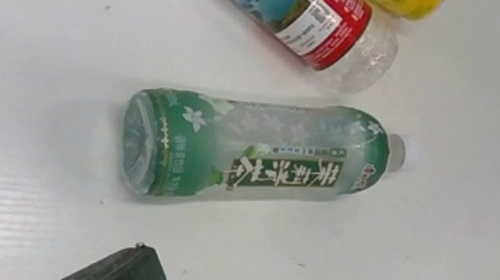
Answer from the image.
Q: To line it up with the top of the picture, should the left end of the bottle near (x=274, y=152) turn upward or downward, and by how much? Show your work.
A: Ends: left (x=123, y=146); right (x=417, y=157)
Result: turn it down by 2°
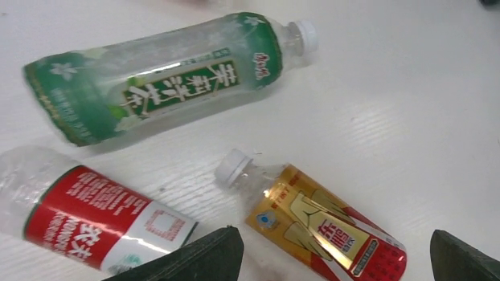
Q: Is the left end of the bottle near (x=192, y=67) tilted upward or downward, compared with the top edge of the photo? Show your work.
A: Ends: left (x=44, y=110); right (x=315, y=32)
Result: down
